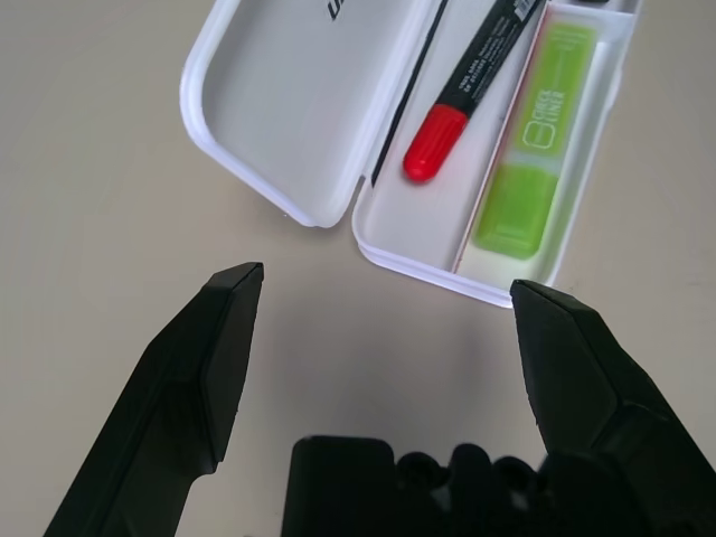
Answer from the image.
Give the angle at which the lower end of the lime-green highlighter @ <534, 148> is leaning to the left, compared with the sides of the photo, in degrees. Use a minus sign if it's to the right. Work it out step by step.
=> Ends: lower <501, 253>; upper <574, 23>
Result: 18
